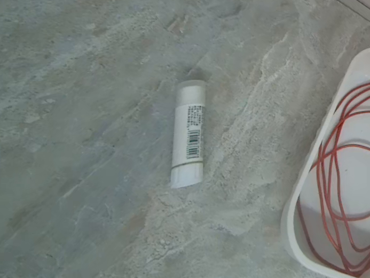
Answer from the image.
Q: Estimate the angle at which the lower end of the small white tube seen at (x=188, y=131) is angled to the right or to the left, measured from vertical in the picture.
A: 4 degrees left
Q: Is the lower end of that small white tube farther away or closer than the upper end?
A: closer
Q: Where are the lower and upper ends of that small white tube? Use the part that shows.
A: (x=185, y=186) and (x=192, y=80)
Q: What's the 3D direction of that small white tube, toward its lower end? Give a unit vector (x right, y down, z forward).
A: x=0.04, y=0.98, z=-0.21
